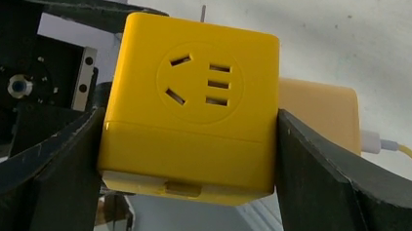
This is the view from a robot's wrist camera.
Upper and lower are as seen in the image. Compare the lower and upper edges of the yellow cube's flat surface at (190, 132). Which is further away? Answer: Upper
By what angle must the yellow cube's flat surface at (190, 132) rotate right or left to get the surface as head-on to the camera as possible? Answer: Turn it left by 6 deg
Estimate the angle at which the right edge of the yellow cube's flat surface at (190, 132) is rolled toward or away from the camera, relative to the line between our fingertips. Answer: Away by 6 deg
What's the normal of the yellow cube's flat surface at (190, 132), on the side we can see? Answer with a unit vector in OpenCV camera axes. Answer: [0.13, -0.28, -0.95]
